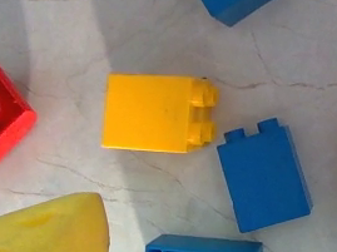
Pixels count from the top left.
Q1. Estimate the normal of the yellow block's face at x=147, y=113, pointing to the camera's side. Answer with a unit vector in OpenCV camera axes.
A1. (-0.34, 0.02, -0.94)

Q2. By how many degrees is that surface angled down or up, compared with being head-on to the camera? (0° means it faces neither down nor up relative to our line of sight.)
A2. 0°

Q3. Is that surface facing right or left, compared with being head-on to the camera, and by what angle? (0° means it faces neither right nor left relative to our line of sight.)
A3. left by 22°

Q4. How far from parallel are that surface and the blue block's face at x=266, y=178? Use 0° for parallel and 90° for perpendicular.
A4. 2°

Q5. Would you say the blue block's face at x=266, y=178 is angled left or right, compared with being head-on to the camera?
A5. left

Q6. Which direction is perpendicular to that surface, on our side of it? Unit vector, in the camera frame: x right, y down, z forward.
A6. (-0.36, 0.03, -0.93)

